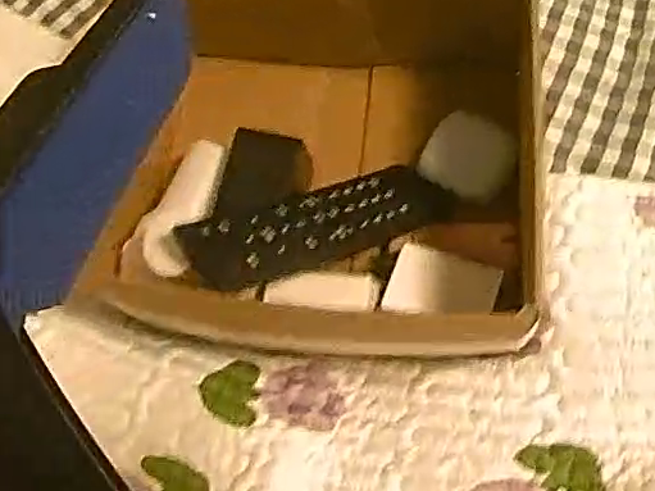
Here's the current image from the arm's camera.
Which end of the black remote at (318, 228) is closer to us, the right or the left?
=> Left.
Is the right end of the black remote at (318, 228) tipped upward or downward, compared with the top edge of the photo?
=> Up.
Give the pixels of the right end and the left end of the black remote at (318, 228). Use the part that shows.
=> (445, 178) and (189, 270)
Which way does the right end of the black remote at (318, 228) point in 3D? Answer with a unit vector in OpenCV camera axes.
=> x=0.74, y=-0.33, z=0.58
